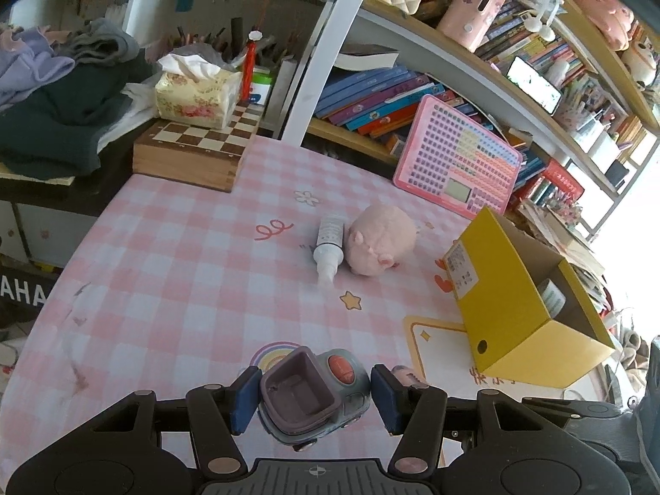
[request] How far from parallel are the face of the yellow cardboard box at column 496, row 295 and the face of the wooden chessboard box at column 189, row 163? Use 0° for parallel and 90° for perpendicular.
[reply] 86°
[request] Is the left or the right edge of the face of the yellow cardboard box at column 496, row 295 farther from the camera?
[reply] the left edge
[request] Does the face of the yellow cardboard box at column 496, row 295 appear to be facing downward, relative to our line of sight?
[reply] no
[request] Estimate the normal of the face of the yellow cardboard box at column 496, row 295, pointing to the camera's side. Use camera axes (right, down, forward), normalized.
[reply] x=-0.92, y=-0.30, z=-0.24
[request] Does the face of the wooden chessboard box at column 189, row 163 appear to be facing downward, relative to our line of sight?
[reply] yes
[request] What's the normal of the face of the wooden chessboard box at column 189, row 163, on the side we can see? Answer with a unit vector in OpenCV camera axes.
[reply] x=0.09, y=0.58, z=-0.81
